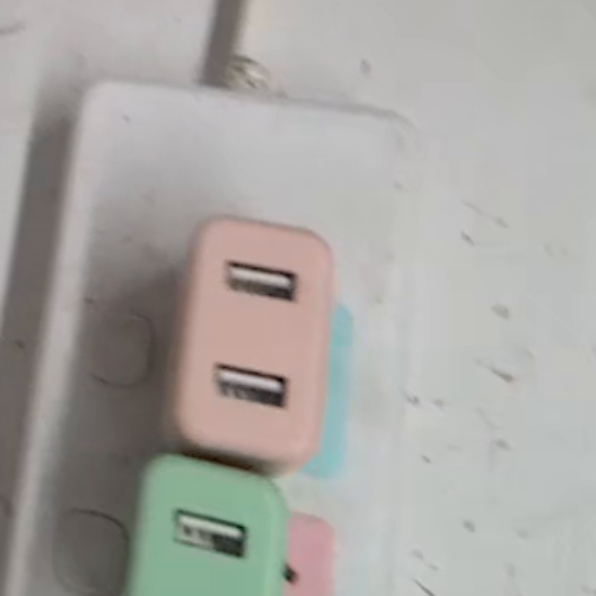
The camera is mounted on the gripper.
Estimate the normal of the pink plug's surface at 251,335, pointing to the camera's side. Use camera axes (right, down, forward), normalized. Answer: (0.18, -0.21, -0.96)
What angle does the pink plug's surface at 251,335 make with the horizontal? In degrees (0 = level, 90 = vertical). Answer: 8 deg.
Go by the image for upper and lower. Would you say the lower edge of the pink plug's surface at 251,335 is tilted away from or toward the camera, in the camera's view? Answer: Toward.
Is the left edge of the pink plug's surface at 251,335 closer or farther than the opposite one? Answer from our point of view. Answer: Closer.
